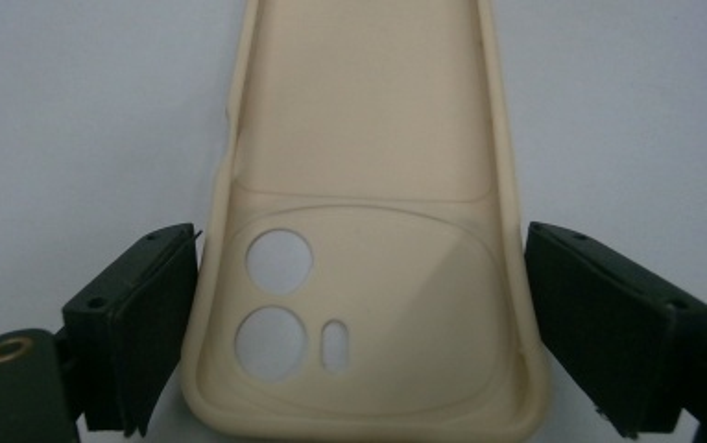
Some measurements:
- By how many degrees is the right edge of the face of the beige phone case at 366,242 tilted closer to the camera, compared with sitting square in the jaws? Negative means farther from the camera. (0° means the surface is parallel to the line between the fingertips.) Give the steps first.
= Normal (right, down, forward): [0.08, -0.37, -0.93]
Line between the fingertips: [1.00, 0.00, 0.09]
Result: 0
